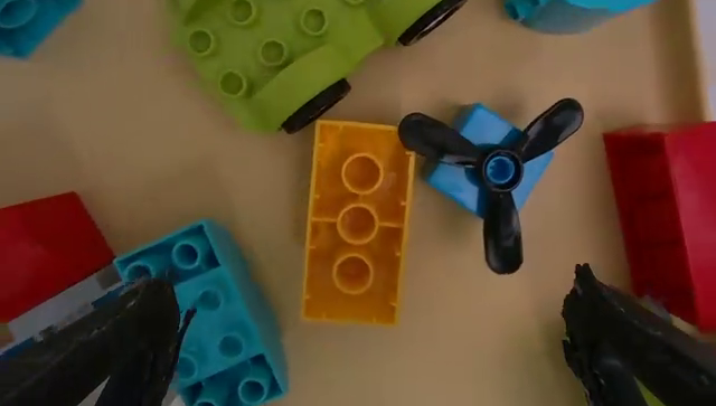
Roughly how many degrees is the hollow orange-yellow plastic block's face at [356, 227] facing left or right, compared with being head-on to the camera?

Left by 1 deg

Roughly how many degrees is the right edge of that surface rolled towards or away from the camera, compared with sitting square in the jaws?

Away by 1 deg

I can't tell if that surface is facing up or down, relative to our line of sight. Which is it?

Down

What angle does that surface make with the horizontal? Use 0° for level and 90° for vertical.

5 deg

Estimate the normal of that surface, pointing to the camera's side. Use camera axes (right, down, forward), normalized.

(-0.02, 0.09, -1.00)

